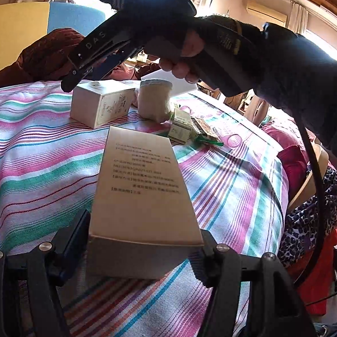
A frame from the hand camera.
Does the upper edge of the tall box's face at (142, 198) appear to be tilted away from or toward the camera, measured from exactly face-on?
Away

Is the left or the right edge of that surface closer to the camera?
The left edge

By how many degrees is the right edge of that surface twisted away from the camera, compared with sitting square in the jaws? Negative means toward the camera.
11

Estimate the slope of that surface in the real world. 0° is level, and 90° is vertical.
2°

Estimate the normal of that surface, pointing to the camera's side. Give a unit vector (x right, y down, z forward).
(0.32, -0.76, -0.57)

